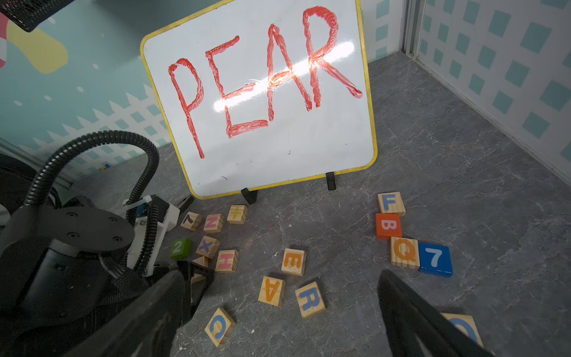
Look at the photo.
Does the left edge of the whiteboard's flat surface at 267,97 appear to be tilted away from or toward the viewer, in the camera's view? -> Away
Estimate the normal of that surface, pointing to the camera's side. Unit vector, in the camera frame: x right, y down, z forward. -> x=-0.16, y=0.30, z=-0.94
